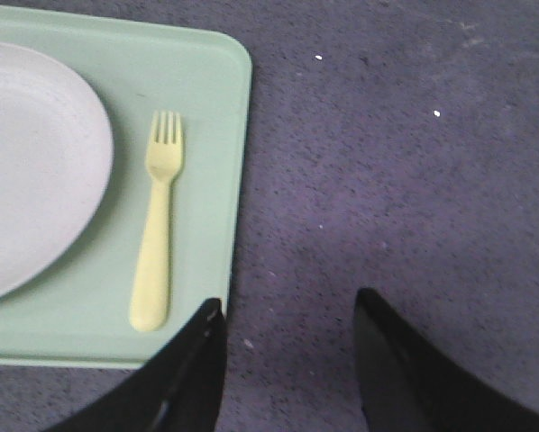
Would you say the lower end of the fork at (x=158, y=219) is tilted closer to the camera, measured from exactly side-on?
Yes

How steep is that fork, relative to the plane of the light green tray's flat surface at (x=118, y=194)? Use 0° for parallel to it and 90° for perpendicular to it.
1°

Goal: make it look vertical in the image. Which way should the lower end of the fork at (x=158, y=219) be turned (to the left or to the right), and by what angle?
Turn it 5° right

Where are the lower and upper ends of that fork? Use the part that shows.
(x=147, y=330) and (x=167, y=111)

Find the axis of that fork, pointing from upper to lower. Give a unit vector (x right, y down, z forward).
[0.02, 0.92, -0.40]

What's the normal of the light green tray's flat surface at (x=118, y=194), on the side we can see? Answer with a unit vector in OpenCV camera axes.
[0.08, -0.38, -0.92]

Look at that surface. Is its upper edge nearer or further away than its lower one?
Further away

